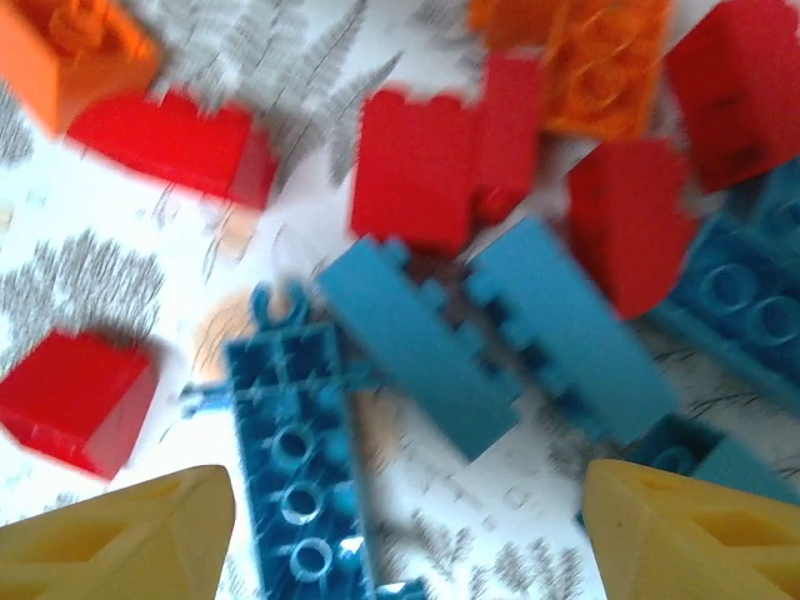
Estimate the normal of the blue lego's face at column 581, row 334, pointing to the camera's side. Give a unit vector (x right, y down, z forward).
x=-0.07, y=0.01, z=-1.00

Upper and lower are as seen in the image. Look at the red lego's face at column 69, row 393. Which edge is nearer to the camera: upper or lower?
Lower

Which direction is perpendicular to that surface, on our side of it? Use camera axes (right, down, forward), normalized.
x=0.26, y=-0.57, z=-0.78

